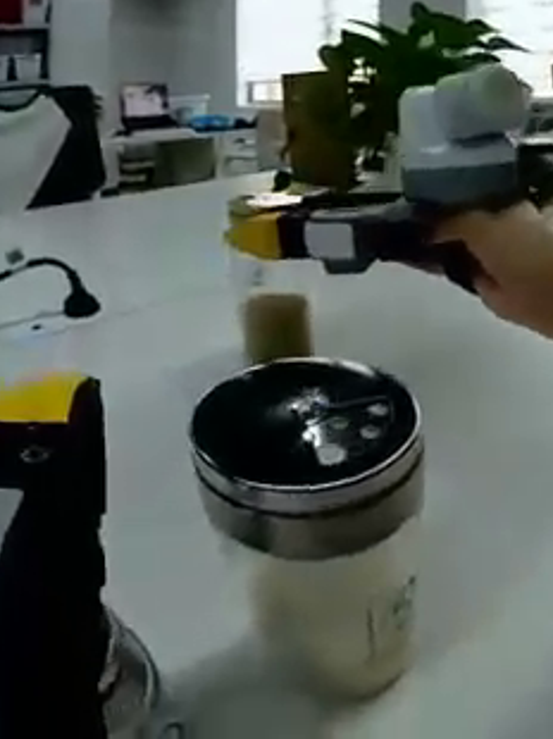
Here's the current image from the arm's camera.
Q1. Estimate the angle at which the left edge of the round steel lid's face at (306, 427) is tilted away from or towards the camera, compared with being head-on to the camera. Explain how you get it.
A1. Normal (right, down, forward): [-0.08, -0.85, -0.52]
Result: 6° away

